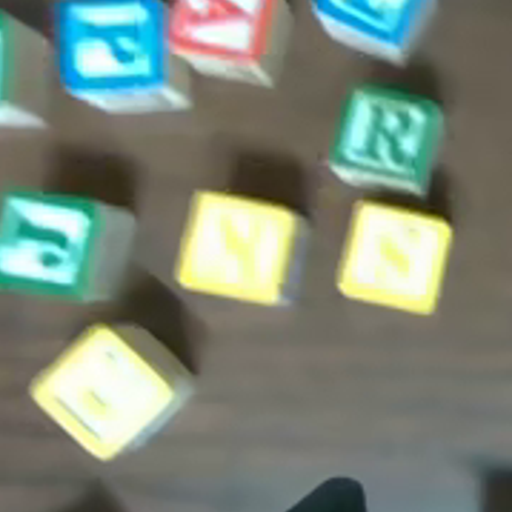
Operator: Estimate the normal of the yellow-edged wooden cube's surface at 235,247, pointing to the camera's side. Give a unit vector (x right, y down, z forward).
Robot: x=-0.22, y=-0.04, z=-0.97
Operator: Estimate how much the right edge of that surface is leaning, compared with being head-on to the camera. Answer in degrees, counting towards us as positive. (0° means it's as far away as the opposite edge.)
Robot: 14
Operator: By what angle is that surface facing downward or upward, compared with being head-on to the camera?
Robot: 3 deg up.
